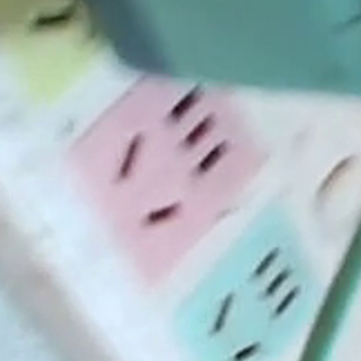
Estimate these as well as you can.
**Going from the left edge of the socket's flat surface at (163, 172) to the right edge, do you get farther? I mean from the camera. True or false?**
True.

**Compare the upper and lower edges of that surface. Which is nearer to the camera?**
The upper edge.

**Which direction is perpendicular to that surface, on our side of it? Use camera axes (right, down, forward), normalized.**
[0.68, 0.24, -0.69]

